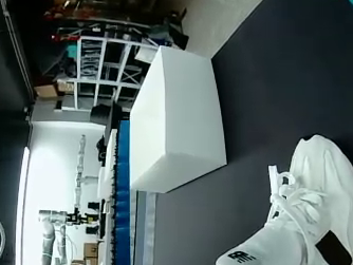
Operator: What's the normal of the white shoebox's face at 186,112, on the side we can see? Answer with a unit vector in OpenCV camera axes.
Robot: x=0.43, y=-0.41, z=-0.81
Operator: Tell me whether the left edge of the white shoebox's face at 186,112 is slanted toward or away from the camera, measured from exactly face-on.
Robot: Toward the camera.
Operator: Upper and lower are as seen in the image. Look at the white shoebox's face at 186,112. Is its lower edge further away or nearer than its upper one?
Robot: Nearer.
